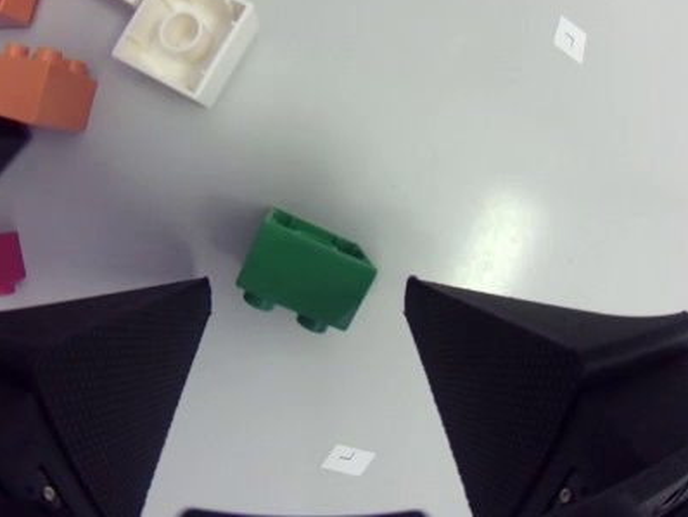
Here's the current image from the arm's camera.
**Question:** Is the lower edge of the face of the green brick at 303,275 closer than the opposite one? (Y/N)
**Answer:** N

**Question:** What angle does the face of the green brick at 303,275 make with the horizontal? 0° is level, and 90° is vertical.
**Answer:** 3°

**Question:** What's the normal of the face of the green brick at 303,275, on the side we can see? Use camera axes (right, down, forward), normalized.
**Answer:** x=0.10, y=0.29, z=-0.95

